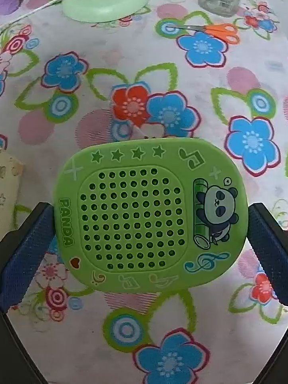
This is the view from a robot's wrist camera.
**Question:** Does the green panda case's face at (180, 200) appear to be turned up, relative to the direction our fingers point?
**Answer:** yep

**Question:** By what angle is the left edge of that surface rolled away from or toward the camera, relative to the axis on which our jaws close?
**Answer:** 1° away

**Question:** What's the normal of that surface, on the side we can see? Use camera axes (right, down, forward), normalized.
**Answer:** (-0.05, 0.01, -1.00)

